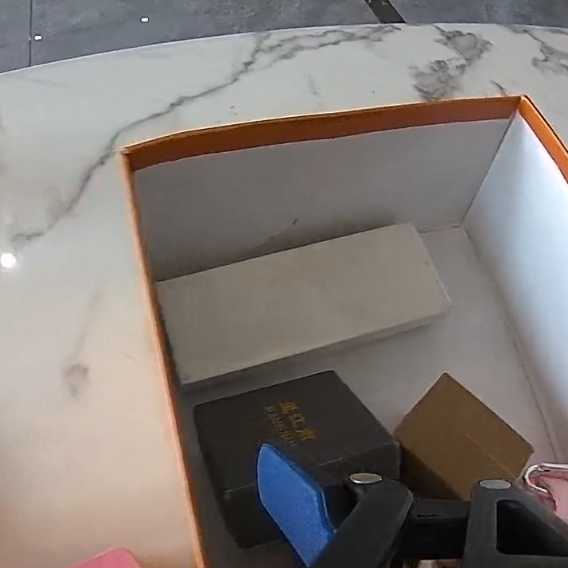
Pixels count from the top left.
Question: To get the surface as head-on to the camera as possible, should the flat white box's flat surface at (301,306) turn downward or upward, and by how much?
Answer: turn it 25° down

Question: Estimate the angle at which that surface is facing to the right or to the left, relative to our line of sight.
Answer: 9° right

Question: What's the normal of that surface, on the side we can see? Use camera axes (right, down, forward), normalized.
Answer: x=0.11, y=-0.45, z=-0.89

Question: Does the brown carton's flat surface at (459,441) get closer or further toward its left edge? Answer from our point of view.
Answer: closer

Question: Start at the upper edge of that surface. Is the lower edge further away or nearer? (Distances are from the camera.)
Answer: nearer

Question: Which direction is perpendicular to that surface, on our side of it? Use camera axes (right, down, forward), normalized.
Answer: x=0.12, y=-0.54, z=-0.83

